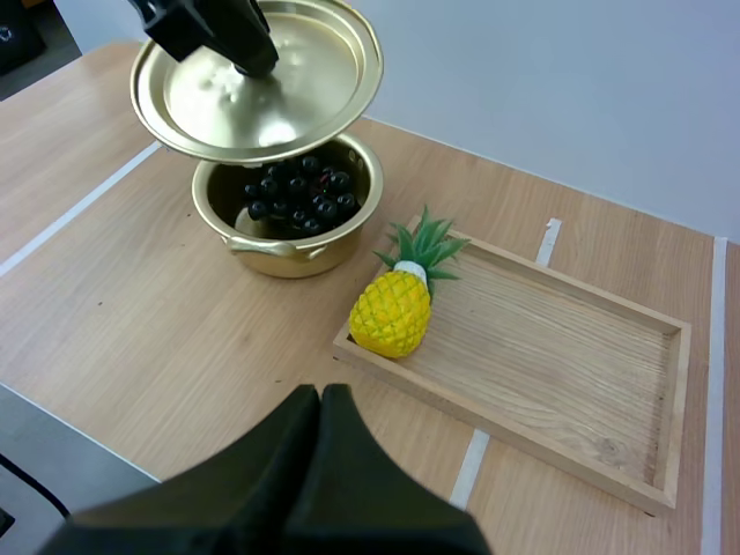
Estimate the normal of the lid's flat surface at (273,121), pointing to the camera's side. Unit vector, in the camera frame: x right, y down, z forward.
(0.02, -0.37, -0.93)
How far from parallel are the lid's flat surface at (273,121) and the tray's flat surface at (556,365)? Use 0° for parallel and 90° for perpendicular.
13°.
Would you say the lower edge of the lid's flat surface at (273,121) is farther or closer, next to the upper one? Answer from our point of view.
Closer.
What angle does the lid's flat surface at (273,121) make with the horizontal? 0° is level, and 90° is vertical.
14°.
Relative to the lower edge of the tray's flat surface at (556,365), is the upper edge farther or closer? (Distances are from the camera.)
Farther.
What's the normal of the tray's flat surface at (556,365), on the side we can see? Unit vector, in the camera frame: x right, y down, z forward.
(0.03, -0.58, -0.81)
